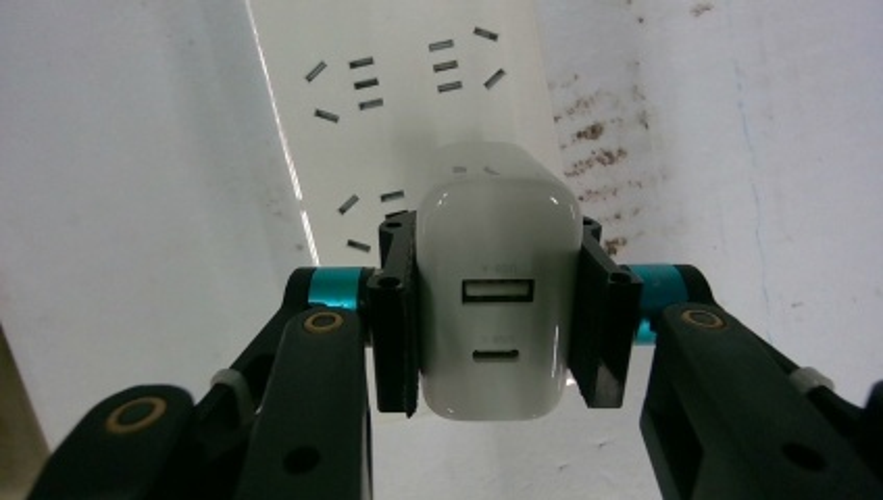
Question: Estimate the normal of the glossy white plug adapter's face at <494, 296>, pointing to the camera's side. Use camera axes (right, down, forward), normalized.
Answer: [0.00, 0.28, -0.96]

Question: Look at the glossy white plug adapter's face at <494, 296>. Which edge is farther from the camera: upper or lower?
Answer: The lower edge.

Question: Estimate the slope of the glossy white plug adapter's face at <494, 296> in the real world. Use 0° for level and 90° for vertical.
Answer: 8 degrees.

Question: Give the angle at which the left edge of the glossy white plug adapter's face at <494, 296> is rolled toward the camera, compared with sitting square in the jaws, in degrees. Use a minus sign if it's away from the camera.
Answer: 0

